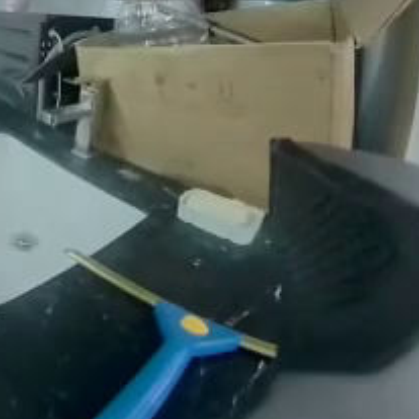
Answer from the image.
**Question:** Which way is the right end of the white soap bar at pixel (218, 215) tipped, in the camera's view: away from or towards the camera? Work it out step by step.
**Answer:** Ends: right (259, 229); left (179, 199)
Axis, left to right (right, down, forward): x=0.91, y=0.36, z=-0.20
Result: towards

